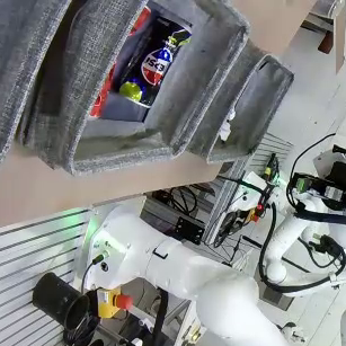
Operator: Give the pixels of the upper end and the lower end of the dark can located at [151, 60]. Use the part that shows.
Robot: [175, 22] and [130, 100]
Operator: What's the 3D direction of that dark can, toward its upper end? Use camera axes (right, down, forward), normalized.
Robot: (0.43, -0.89, -0.16)
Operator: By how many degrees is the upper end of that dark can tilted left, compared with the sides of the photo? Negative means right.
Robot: -30
